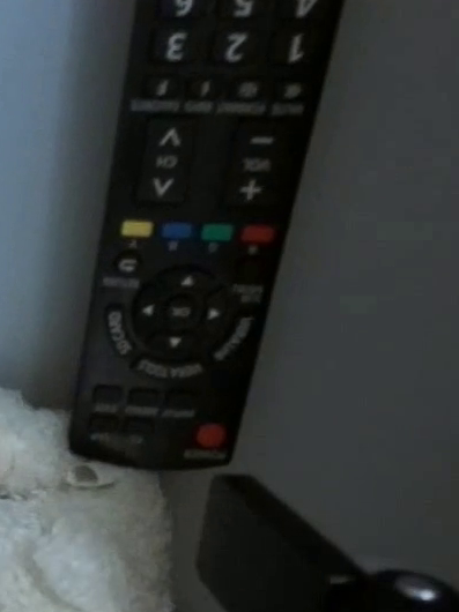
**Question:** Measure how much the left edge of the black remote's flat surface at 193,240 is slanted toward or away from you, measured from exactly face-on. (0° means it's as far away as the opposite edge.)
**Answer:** toward by 14°

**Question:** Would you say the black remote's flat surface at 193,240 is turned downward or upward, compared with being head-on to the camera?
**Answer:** down

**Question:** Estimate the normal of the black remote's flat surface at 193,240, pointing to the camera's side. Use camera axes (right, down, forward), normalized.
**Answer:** (0.28, 0.25, -0.93)

